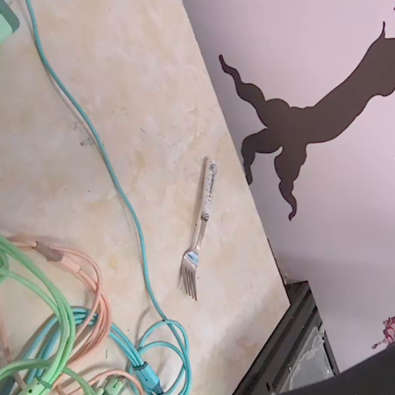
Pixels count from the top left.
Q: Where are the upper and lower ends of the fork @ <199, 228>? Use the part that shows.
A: <214, 159> and <183, 296>
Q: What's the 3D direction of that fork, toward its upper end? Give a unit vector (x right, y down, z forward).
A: x=0.20, y=-0.79, z=0.58
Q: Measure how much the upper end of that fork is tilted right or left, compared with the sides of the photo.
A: right by 13 degrees
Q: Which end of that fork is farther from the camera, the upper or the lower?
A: upper
